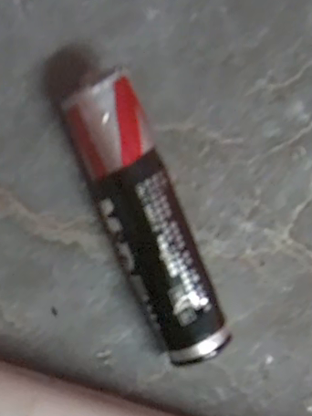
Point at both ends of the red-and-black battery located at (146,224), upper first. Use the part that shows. (87,79) and (202,361)
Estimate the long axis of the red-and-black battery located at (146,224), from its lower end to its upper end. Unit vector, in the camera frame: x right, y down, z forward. x=-0.41, y=-0.90, z=-0.17
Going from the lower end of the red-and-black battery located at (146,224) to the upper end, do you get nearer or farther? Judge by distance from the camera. Nearer
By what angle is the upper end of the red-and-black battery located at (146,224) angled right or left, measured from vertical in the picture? 22 degrees left
